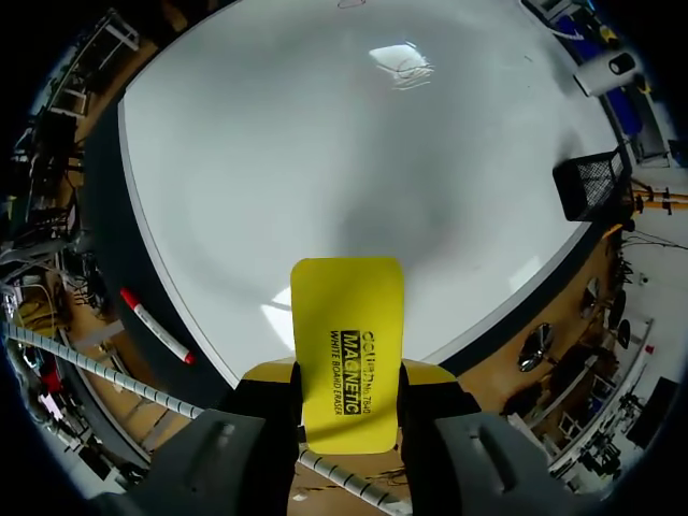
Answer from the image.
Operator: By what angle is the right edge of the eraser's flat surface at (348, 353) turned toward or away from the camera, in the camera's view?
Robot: 1 degree toward the camera.
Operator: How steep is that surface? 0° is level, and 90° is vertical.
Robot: 11 degrees.
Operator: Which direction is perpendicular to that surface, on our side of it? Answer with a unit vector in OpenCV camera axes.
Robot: x=-0.04, y=-0.07, z=-1.00
